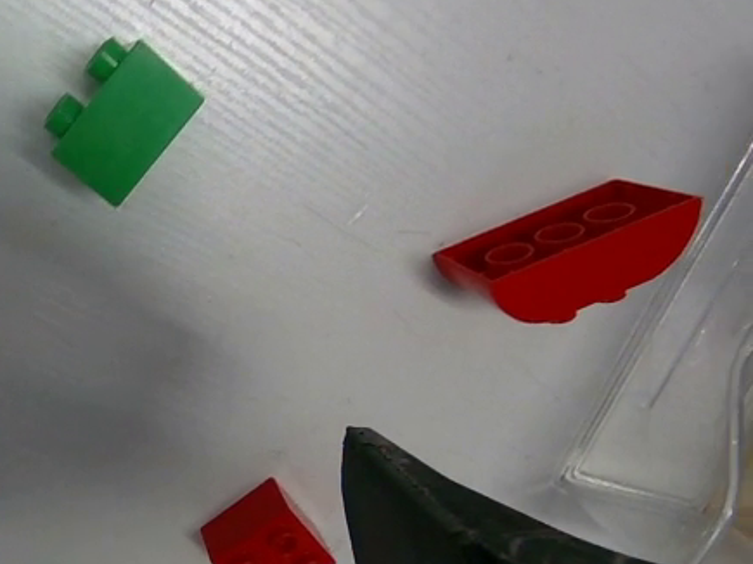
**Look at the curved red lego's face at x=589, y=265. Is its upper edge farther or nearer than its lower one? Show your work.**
Normal (right, down, forward): (0.40, 0.29, -0.87)
Result: nearer

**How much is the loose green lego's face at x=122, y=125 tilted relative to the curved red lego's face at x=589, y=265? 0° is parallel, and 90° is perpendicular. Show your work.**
Normal (right, down, forward): (0.37, 0.28, -0.89)
Other normal: (0.40, 0.29, -0.87)
Result: 2 degrees

